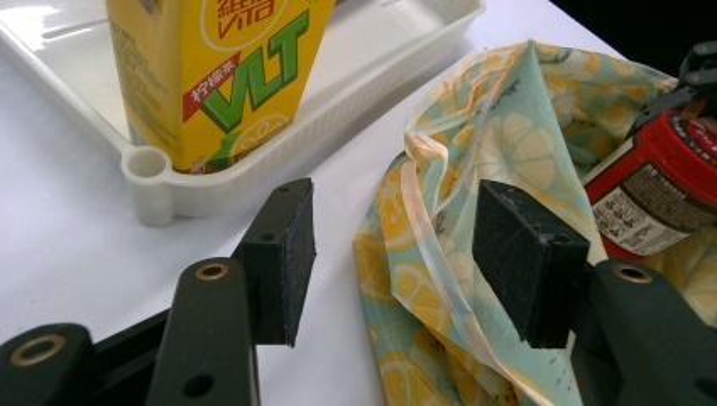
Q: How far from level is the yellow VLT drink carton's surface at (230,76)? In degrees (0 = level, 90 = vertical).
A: 89°
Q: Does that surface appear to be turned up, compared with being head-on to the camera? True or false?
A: false
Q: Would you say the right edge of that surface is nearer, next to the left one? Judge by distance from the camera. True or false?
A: false
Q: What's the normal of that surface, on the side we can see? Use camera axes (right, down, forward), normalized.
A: x=0.70, y=0.70, z=-0.15
